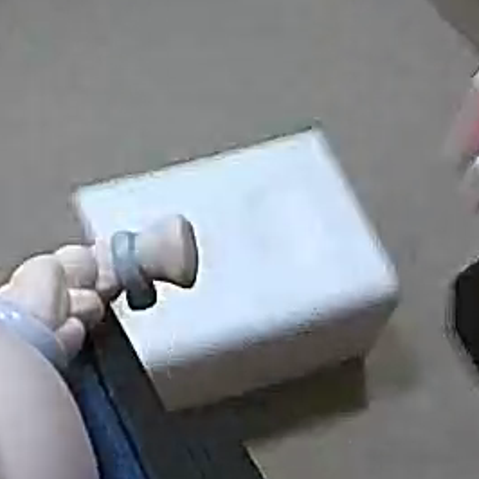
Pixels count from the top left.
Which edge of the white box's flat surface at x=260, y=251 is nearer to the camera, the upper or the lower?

the lower edge

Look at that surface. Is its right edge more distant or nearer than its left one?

more distant

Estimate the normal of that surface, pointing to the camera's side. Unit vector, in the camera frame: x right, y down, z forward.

[0.17, -0.55, -0.82]

